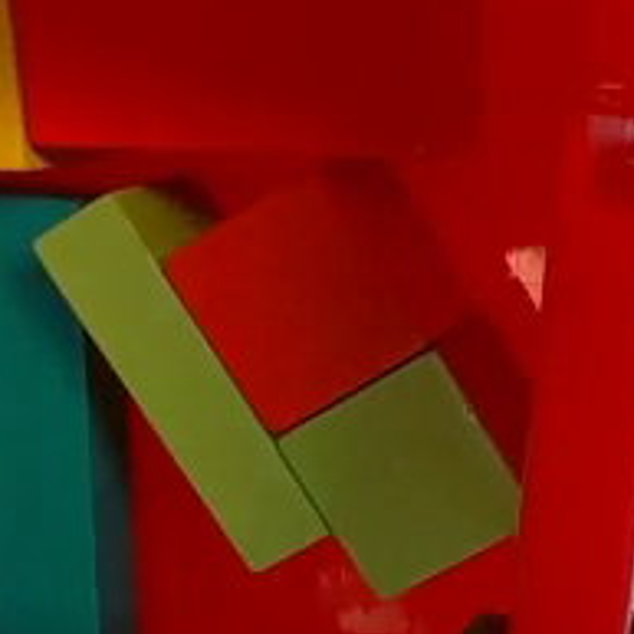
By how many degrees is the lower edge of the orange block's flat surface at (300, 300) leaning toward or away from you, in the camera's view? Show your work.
Normal (right, down, forward): [-0.26, 0.13, -0.96]
Result: away from me by 7°
